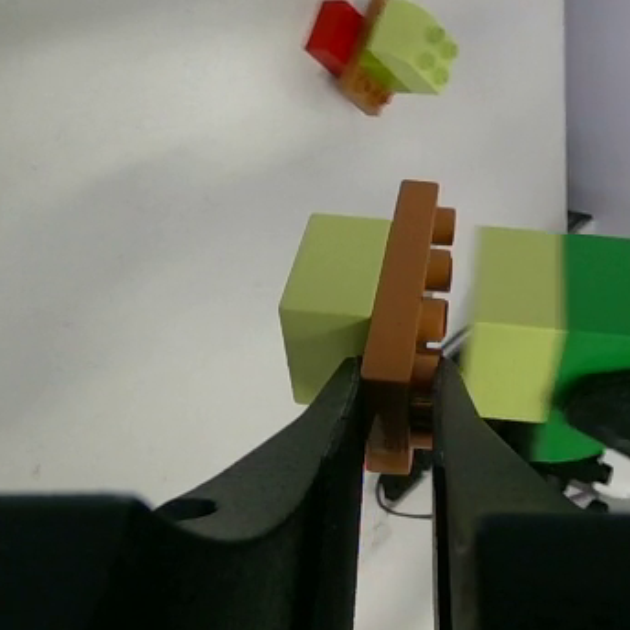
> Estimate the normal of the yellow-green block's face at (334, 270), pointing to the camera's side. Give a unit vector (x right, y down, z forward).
x=-0.12, y=-0.67, z=-0.73
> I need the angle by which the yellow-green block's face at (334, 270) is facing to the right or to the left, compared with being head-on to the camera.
8 degrees left
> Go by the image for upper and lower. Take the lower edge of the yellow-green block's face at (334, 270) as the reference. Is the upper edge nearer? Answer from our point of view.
no
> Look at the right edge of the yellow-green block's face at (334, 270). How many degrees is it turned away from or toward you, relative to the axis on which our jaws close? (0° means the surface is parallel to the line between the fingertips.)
1 degree toward
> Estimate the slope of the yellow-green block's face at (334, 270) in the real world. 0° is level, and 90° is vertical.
77 degrees
